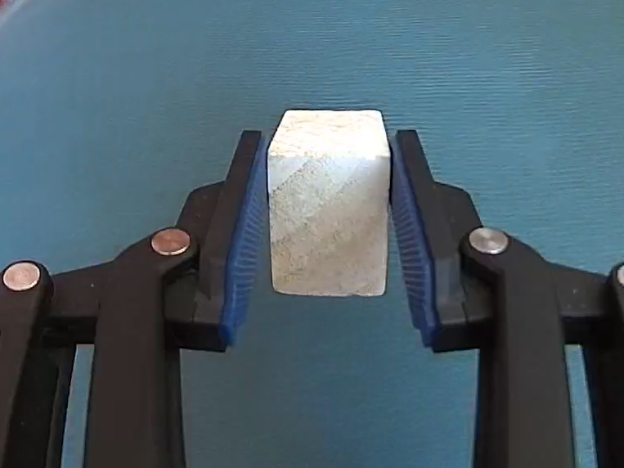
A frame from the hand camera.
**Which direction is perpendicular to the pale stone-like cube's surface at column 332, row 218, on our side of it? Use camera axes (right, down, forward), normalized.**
(-0.09, 0.52, -0.85)

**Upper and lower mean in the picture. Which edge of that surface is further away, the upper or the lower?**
the lower edge

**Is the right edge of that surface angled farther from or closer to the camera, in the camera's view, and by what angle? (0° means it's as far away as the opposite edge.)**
3 degrees closer to the camera

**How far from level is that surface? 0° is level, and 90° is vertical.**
60 degrees

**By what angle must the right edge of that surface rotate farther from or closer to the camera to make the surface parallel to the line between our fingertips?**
turn it 4 degrees farther from the camera

